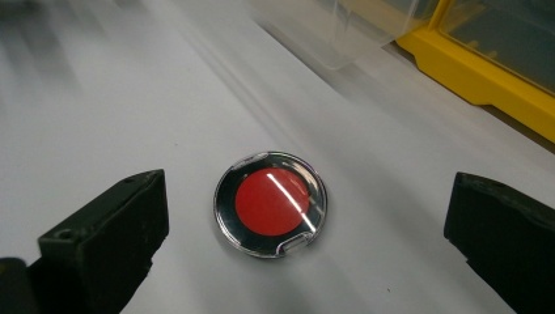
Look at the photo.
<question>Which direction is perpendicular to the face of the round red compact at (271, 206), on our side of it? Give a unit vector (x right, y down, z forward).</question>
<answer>x=0.00, y=-0.51, z=-0.86</answer>
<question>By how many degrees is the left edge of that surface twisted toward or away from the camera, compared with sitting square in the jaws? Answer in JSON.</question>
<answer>{"direction": "away", "degrees": 1}</answer>
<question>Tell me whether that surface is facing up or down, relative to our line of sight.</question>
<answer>Up.</answer>
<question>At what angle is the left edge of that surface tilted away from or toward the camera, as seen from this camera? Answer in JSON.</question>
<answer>{"direction": "away", "degrees": 1}</answer>
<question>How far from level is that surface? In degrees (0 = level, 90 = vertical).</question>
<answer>2°.</answer>
